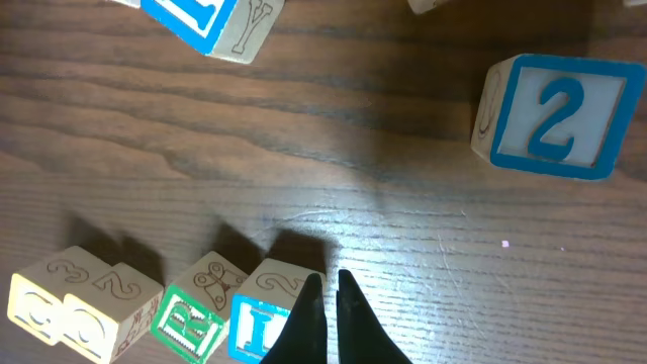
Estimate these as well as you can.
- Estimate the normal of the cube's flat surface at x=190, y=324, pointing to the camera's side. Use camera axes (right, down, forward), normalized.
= (-0.25, 0.21, -0.94)
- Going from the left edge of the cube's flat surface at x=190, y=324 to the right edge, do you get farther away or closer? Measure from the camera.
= closer
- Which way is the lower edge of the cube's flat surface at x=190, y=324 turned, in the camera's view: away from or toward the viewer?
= away from the viewer
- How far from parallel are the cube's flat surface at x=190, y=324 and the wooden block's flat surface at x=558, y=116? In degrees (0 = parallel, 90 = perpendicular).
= 1 degree
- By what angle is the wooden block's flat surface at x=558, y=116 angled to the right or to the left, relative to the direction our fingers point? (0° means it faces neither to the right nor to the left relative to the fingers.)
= 15 degrees to the left
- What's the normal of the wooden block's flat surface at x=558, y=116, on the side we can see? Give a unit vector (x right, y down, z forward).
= (-0.26, 0.22, -0.94)
